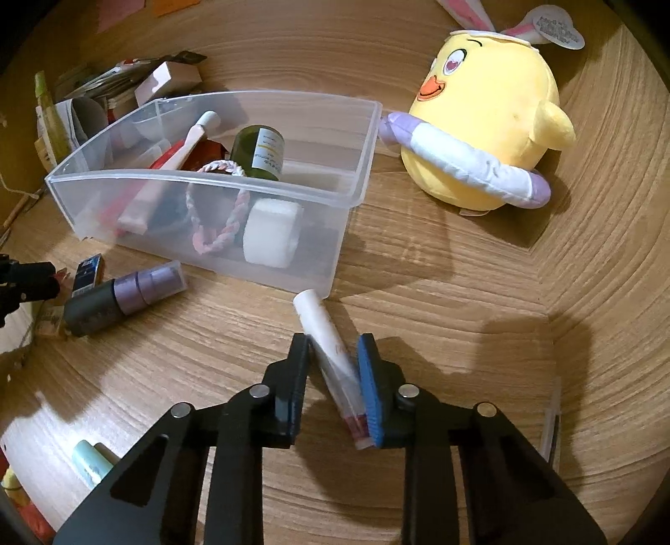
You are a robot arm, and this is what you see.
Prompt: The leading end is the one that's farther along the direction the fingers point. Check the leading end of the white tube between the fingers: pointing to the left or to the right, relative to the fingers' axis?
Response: to the left

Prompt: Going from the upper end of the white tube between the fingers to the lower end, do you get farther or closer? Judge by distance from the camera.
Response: closer

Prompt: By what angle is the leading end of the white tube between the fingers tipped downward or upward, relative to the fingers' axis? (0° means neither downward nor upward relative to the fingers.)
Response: upward by 39°

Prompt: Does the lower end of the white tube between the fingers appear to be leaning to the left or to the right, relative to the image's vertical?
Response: to the right

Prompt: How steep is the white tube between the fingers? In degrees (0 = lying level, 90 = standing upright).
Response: 1°

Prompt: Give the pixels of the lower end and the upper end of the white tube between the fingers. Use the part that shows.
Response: 368,446 and 305,290

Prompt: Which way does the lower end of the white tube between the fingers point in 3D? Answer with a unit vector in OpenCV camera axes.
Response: [0.35, 0.74, -0.57]

